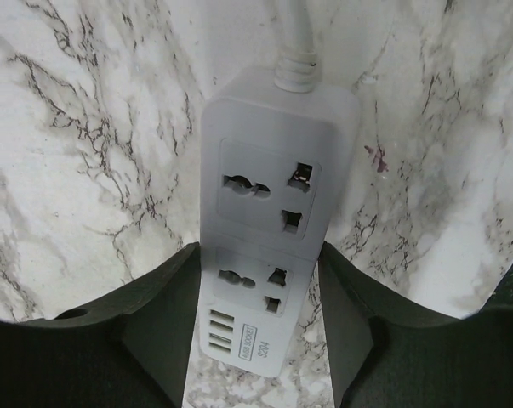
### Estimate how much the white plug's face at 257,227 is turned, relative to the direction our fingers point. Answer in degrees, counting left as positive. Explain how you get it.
Normal (right, down, forward): [-0.31, 0.53, -0.79]
Fingers: [0.03, -0.76, 0.65]
Result: 16

